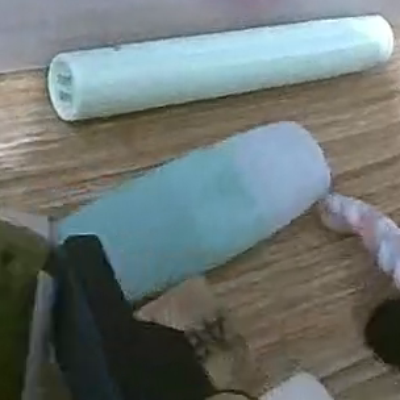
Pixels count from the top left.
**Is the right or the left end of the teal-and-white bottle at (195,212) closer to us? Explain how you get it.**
Ends: right (321,149); left (67,270)
Axis, left to right (right, down, forward): [0.72, -0.33, 0.61]
Result: The left end.

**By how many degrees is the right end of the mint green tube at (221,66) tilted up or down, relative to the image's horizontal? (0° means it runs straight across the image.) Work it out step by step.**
Ends: right (394,38); left (47,93)
Result: Up by 9 degrees.

